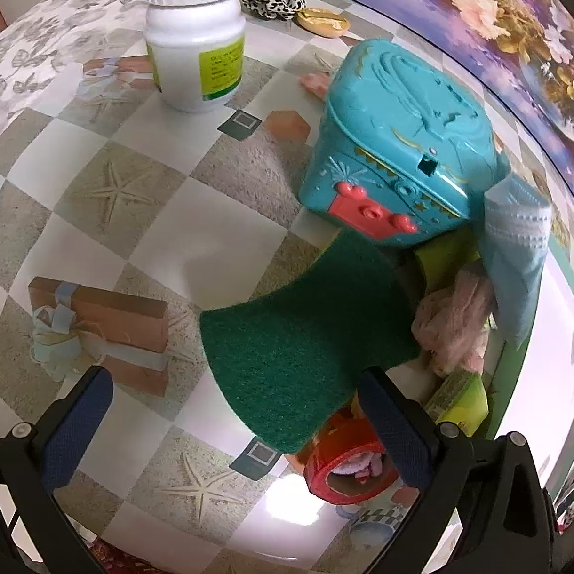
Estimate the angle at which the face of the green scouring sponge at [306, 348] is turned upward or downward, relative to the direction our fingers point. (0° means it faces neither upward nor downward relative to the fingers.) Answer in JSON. {"direction": "up", "degrees": 24}
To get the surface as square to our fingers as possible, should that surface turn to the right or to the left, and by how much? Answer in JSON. {"turn": "left", "degrees": 2}
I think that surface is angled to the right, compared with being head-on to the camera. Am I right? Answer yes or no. yes
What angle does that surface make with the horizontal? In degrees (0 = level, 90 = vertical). 1°
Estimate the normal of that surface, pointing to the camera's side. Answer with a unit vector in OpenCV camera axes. [0.23, -0.15, -0.96]
